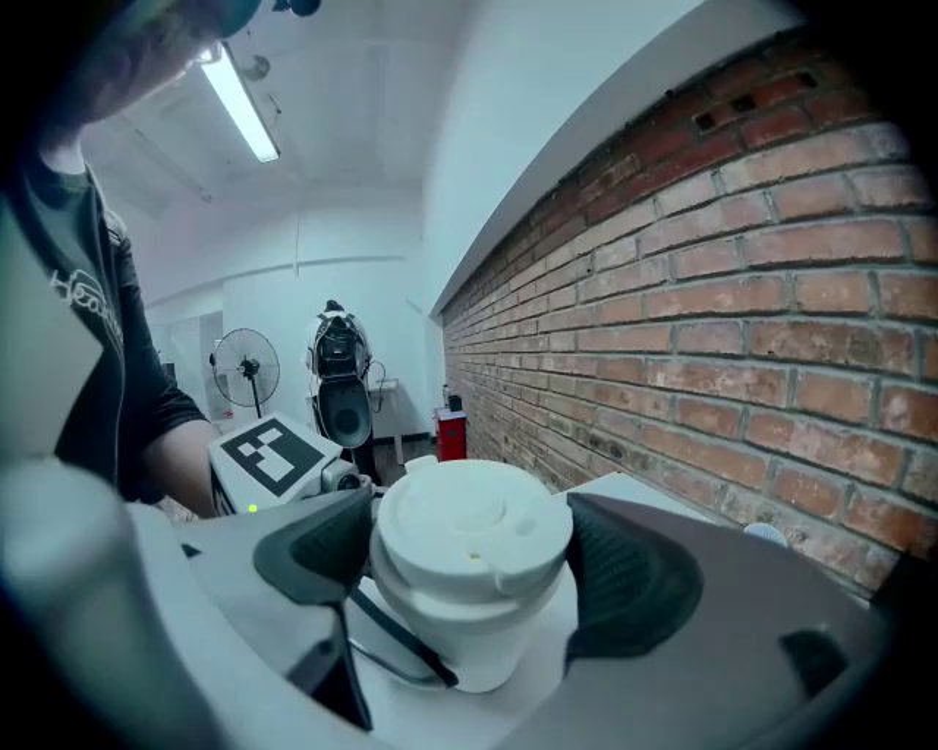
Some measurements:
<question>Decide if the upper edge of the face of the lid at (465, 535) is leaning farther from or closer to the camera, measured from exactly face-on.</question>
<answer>farther from the camera</answer>
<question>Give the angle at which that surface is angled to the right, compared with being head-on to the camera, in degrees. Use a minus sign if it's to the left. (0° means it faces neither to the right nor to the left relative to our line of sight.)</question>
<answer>0</answer>
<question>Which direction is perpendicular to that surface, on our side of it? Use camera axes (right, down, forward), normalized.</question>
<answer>x=0.01, y=-0.88, z=-0.48</answer>
